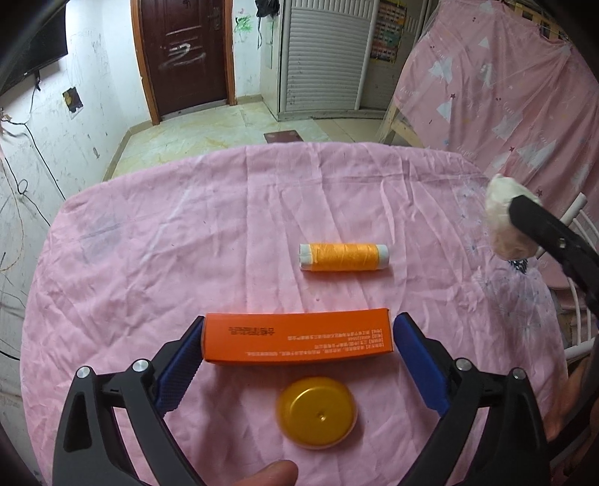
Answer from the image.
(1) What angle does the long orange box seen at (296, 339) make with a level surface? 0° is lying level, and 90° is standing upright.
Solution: 0°
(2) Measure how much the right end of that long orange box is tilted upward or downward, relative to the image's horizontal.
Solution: 2° upward
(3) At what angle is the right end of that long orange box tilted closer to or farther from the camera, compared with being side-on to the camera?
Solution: 5° farther from the camera
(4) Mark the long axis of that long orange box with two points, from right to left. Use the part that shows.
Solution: (392, 331) and (201, 336)
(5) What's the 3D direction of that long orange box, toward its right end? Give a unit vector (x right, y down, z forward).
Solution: x=1.00, y=0.01, z=0.09
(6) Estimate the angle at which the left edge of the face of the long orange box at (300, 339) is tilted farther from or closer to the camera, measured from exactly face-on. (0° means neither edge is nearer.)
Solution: 5° closer to the camera
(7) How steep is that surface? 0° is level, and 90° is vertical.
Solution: 3°
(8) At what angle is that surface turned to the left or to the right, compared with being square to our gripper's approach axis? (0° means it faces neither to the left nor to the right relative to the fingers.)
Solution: 6° to the right
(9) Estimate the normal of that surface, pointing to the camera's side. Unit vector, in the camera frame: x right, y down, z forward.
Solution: x=0.08, y=-0.52, z=-0.85
